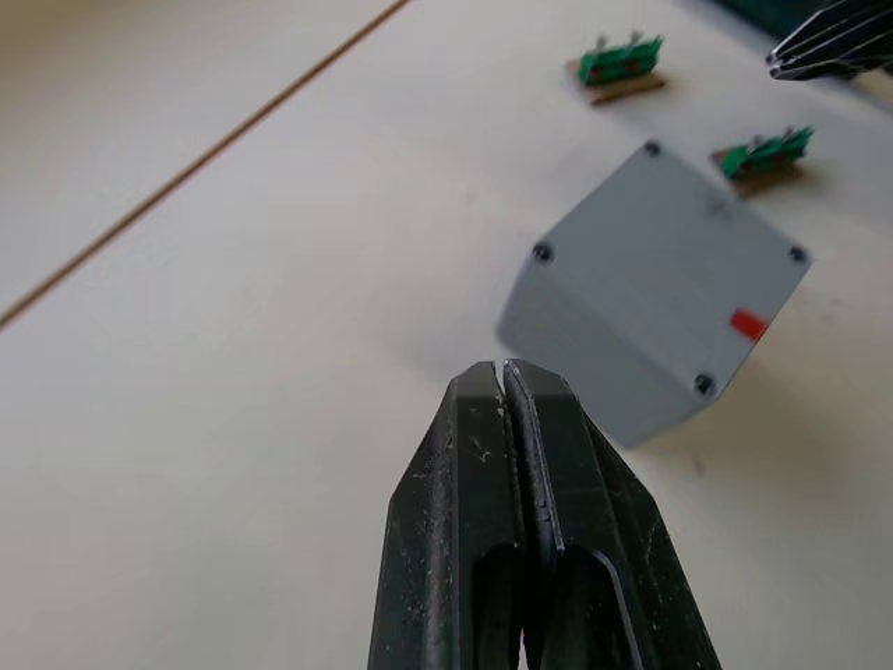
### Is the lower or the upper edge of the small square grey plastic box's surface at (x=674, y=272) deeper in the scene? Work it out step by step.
Normal (right, down, forward): [0.12, -0.45, -0.88]
Result: Upper

